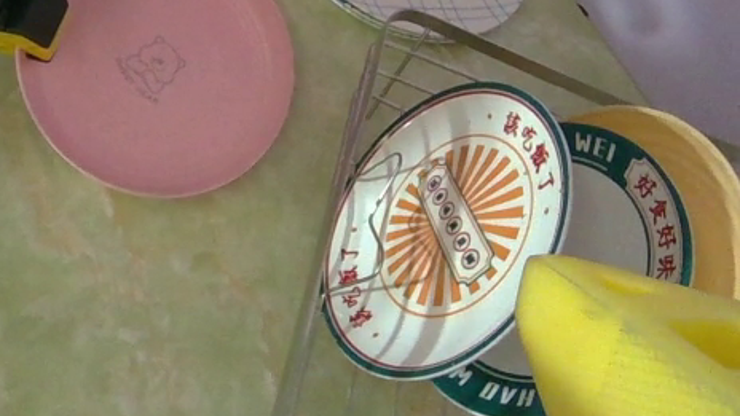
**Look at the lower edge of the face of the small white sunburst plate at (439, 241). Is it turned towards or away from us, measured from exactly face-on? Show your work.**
Normal (right, down, forward): x=-0.70, y=-0.45, z=-0.56
Result: Towards.

